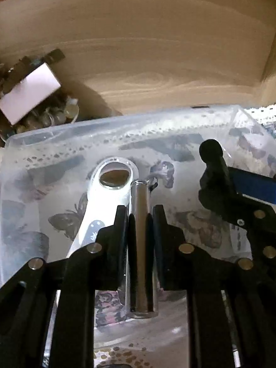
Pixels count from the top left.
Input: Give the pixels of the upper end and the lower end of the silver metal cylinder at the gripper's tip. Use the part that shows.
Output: (139, 180) and (142, 318)
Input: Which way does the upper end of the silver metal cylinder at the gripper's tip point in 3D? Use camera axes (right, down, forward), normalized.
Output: (-0.01, -0.71, 0.70)
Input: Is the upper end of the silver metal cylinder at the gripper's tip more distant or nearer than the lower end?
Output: more distant
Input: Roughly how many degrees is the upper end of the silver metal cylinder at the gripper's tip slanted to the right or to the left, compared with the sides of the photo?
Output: 2 degrees to the left
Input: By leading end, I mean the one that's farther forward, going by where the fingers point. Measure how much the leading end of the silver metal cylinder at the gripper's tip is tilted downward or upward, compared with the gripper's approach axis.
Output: 24 degrees upward
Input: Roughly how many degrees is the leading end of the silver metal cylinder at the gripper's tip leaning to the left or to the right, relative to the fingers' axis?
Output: 1 degree to the left
